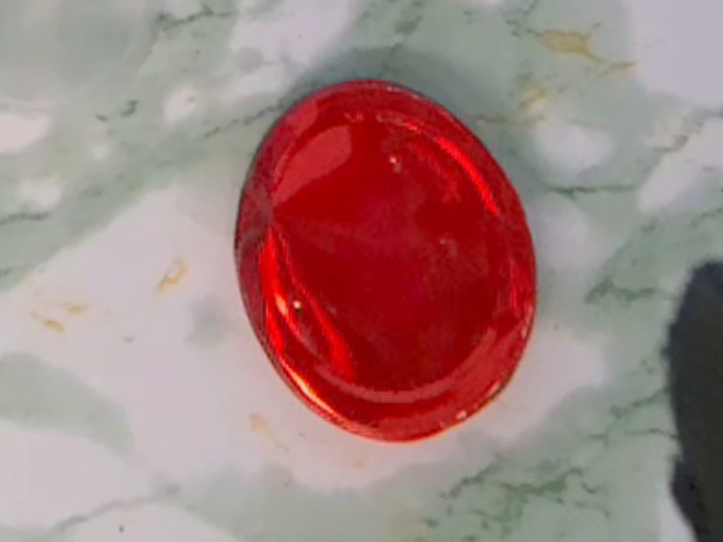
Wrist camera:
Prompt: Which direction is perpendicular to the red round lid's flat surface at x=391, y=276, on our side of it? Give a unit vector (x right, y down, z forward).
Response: x=0.01, y=-0.02, z=-1.00

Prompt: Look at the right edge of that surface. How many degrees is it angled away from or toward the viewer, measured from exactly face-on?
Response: away from the viewer by 2 degrees

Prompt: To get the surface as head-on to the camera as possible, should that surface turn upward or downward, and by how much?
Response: turn it downward by 1 degree

